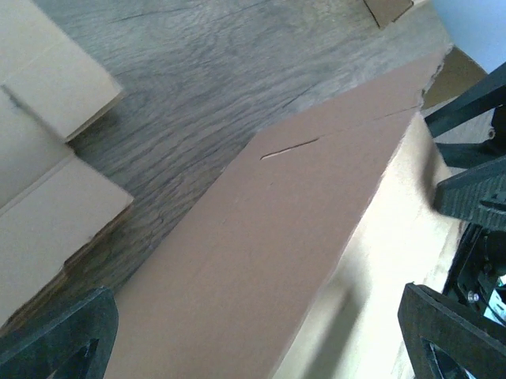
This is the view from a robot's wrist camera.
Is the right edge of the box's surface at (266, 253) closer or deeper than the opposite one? Closer
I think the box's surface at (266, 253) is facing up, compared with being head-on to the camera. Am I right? Yes
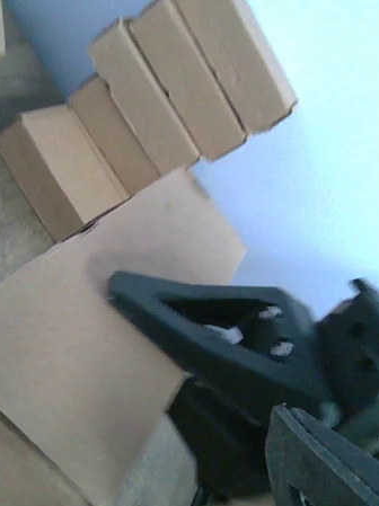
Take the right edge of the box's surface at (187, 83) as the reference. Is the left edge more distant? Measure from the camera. Yes
